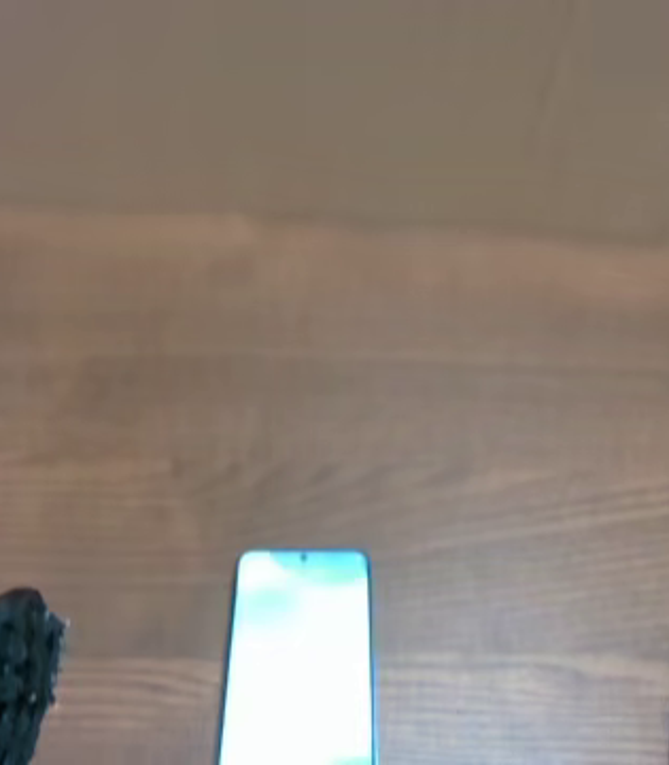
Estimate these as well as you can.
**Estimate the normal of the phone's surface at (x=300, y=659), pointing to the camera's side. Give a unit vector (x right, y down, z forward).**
[0.03, -0.64, -0.77]

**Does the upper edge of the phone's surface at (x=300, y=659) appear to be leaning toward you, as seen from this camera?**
No.

